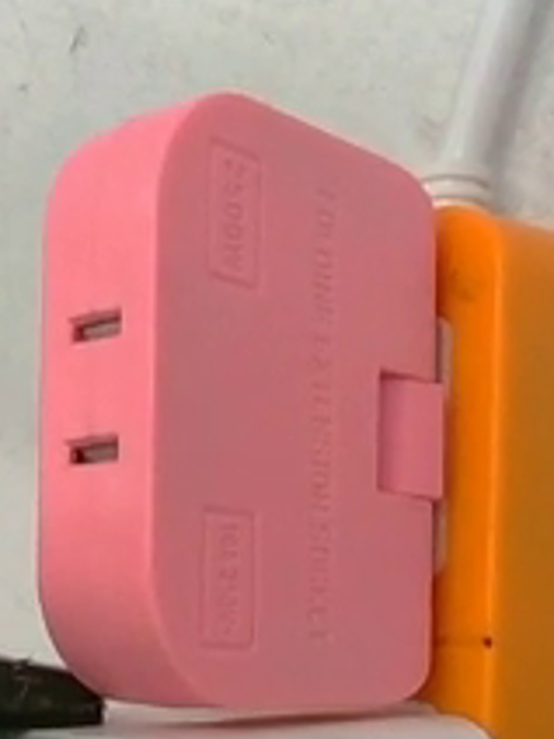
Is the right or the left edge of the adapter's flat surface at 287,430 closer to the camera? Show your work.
Normal (right, down, forward): (0.74, -0.14, -0.66)
Result: left

